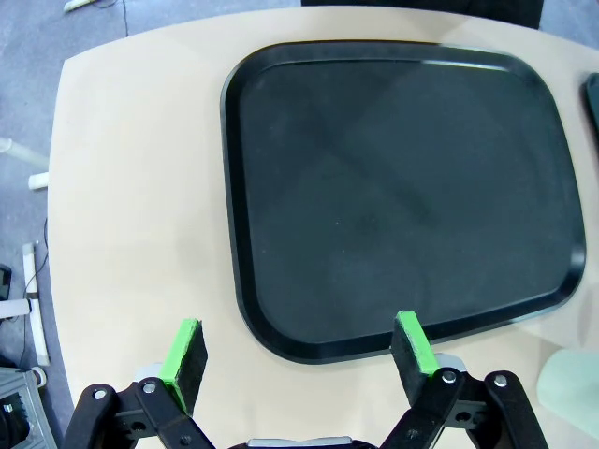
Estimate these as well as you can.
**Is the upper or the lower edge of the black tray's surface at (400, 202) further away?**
the upper edge

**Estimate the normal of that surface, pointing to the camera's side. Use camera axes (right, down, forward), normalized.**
x=0.04, y=-0.11, z=-0.99

